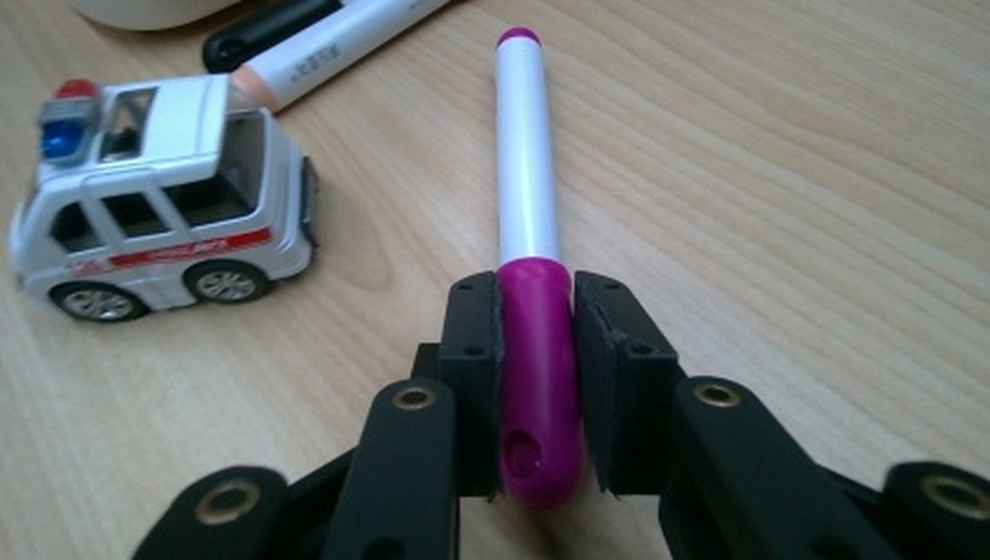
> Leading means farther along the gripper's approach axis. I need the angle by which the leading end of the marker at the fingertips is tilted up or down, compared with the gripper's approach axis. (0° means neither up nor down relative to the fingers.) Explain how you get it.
Ends: upper (x=513, y=29); lower (x=550, y=507)
Axis, lower to upper (right, down, forward): (-0.03, -0.88, 0.47)
Fingers: (-0.01, -0.31, 0.95)
Result: 44 degrees up
